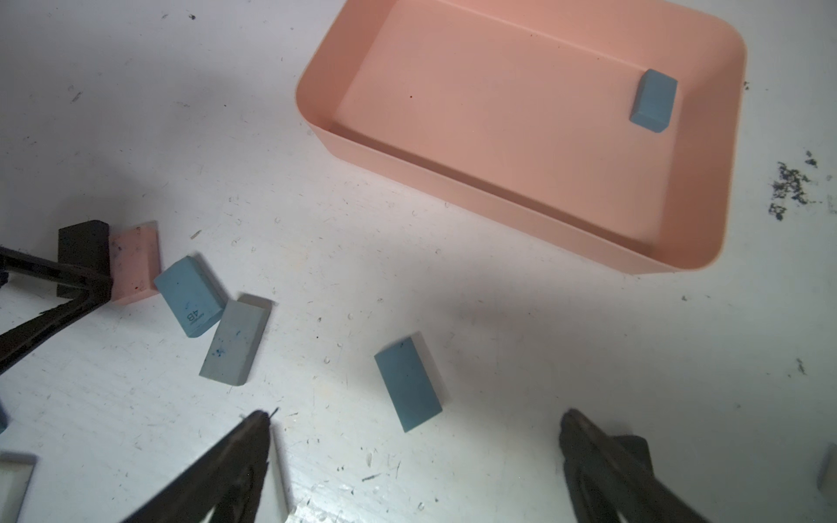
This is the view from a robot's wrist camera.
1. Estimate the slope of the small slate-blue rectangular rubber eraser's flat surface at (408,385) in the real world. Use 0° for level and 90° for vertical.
2°
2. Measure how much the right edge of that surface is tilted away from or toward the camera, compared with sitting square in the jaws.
Toward by 1°
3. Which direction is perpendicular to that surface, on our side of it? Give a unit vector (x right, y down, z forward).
[-0.02, -0.25, -0.97]
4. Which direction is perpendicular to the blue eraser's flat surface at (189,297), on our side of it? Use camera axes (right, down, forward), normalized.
[0.01, -0.26, -0.97]
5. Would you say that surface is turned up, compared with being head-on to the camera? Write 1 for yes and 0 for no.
1
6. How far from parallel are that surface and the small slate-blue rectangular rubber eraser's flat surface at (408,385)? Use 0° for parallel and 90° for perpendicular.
2°
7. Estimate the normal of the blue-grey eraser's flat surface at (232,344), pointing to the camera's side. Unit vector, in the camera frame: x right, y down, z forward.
[0.03, -0.28, -0.96]
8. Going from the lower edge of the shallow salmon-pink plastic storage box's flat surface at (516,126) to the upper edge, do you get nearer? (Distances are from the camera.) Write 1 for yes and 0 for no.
0
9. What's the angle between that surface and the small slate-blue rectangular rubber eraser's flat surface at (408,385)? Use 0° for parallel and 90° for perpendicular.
2°
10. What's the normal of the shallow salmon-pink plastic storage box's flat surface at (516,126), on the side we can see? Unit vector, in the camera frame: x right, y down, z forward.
[0.02, -0.26, -0.97]
